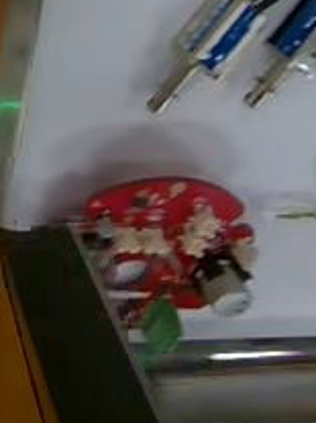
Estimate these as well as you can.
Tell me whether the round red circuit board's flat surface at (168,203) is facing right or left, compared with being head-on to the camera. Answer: Right
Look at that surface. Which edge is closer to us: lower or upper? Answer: The upper edge
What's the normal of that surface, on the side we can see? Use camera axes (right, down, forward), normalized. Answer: x=0.40, y=0.72, z=-0.57
